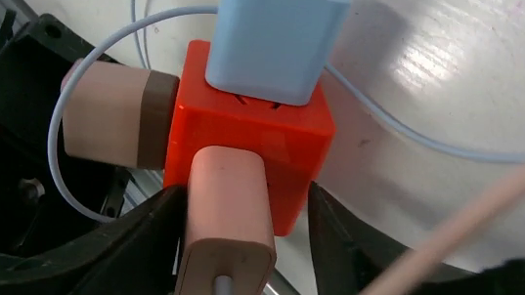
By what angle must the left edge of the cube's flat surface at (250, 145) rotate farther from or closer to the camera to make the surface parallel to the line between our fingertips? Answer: Turn it farther from the camera by 1 deg
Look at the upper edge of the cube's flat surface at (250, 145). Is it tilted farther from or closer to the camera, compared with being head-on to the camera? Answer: Closer
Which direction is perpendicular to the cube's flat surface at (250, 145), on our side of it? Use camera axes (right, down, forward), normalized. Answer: x=0.01, y=0.53, z=-0.84
